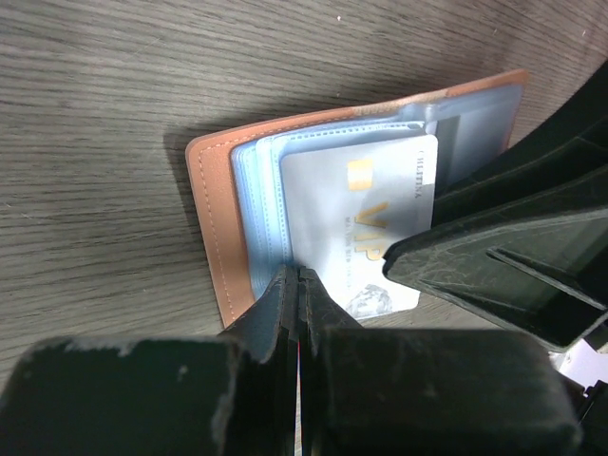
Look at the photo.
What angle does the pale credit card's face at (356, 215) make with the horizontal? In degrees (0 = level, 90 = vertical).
28 deg.
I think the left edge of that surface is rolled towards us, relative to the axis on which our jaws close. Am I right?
Yes.
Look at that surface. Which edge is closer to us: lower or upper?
The upper edge.
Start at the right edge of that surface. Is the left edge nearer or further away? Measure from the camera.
Nearer.
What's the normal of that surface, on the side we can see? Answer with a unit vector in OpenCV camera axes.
[0.17, 0.53, -0.83]
